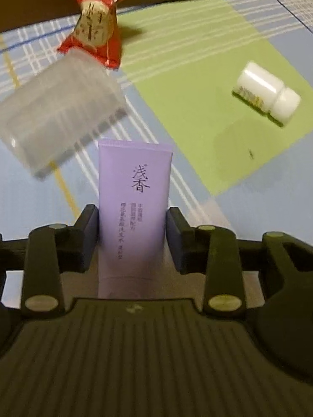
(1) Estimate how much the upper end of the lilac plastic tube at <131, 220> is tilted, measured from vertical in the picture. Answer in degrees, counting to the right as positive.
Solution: 4
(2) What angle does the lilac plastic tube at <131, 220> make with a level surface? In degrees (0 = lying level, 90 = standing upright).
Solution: 31°
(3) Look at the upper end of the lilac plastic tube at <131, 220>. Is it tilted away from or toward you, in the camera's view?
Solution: toward
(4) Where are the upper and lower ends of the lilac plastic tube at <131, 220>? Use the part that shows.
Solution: <137, 141> and <125, 299>
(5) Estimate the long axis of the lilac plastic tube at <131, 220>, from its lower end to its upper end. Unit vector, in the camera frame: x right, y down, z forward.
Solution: x=0.08, y=-0.97, z=-0.23
